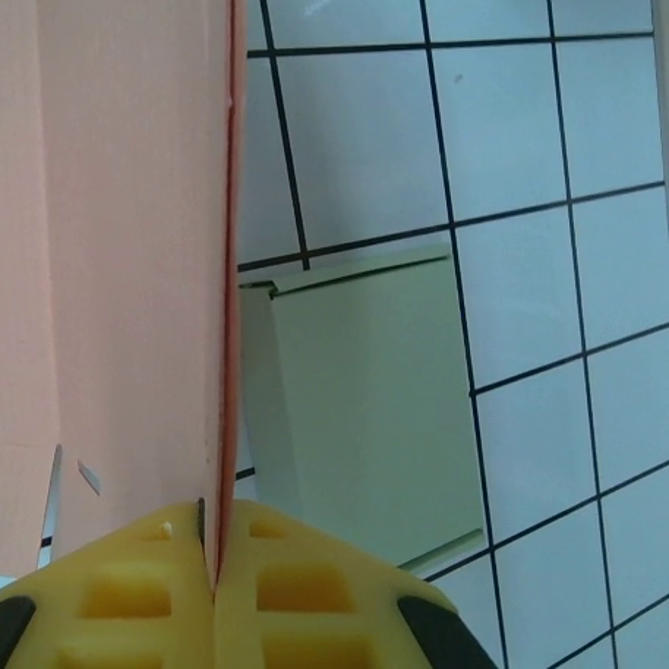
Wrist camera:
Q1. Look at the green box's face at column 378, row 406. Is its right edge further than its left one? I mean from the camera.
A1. Yes

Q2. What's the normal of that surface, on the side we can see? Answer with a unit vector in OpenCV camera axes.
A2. (0.57, 0.06, -0.82)

